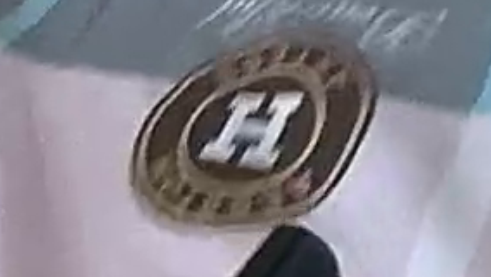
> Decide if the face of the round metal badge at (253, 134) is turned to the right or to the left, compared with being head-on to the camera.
Left.
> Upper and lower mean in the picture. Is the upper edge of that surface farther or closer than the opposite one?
Farther.
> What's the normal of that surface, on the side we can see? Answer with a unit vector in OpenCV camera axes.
x=-0.35, y=-0.71, z=-0.61
